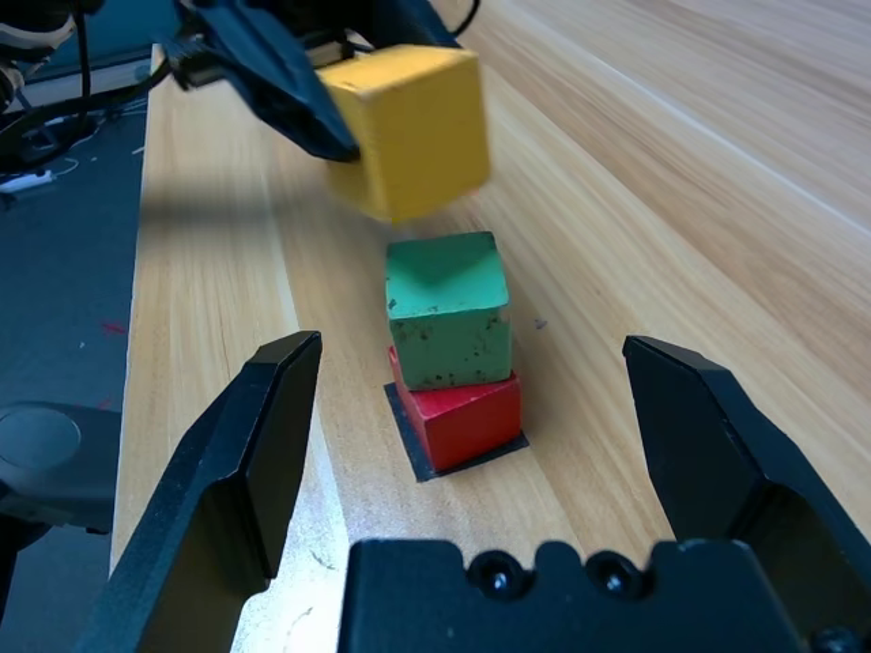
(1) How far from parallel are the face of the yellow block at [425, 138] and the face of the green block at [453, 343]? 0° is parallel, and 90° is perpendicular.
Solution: 30 degrees
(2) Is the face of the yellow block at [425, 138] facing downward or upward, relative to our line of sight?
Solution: downward
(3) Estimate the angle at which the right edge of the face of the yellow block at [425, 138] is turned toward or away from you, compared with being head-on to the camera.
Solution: 30 degrees away from me
